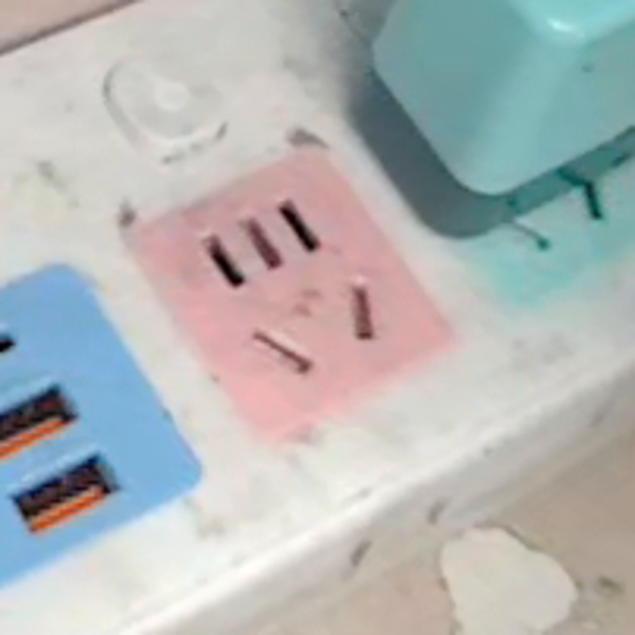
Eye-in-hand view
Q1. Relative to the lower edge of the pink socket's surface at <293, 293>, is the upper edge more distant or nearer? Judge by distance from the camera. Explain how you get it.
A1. Normal (right, down, forward): x=0.24, y=-0.53, z=-0.81
Result: More distant.

